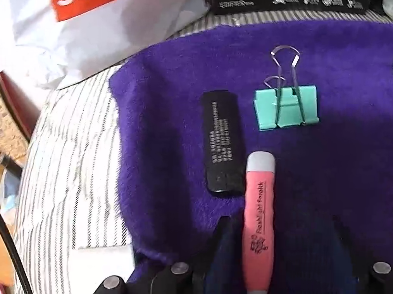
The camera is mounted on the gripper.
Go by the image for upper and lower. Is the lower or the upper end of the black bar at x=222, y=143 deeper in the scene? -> upper
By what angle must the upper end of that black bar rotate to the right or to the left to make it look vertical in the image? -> turn it 6 degrees right
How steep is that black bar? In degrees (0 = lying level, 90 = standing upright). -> 1 degree
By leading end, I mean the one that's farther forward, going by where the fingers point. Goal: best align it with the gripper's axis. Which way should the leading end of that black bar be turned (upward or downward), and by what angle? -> turn it 47 degrees down
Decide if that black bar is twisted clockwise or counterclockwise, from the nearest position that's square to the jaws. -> CCW
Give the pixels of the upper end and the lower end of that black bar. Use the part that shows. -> x=217, y=90 and x=228, y=196
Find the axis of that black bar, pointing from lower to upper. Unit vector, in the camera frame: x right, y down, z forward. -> (-0.03, -0.84, 0.55)
